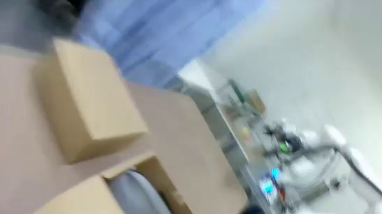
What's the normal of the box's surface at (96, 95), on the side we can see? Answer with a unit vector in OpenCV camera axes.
x=0.79, y=-0.53, z=-0.32

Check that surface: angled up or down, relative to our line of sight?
up

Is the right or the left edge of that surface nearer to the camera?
the left edge

